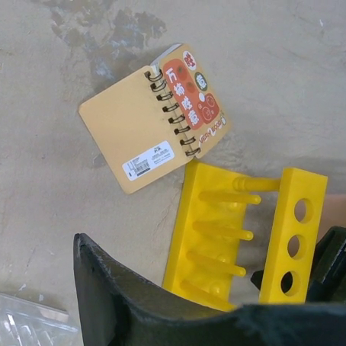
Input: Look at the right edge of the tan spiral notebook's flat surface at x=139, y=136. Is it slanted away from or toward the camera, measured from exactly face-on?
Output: Away
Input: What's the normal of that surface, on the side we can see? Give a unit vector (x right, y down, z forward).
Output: [0.30, 0.20, -0.93]
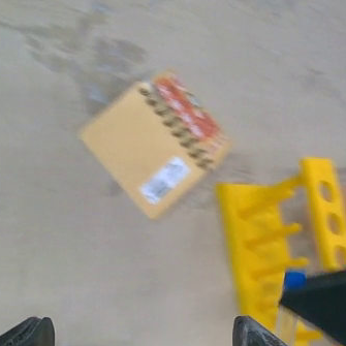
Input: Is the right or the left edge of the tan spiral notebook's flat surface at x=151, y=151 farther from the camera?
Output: Right
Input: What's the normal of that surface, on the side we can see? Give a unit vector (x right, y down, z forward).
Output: [0.31, -0.12, -0.94]
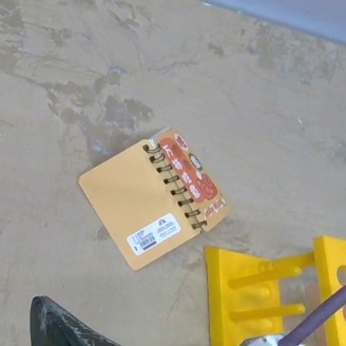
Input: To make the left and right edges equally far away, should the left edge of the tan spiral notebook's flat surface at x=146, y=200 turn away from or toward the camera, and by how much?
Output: Turn it away from the camera by 19 degrees
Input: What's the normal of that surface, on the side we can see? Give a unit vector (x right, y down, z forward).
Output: [0.37, -0.18, -0.91]
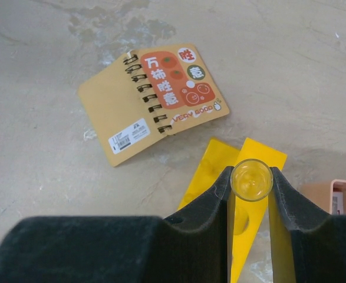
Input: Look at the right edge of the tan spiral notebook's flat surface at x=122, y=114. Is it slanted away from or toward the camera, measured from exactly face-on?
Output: Toward
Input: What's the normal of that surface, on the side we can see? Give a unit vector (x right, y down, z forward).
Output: [-0.49, 0.00, -0.87]
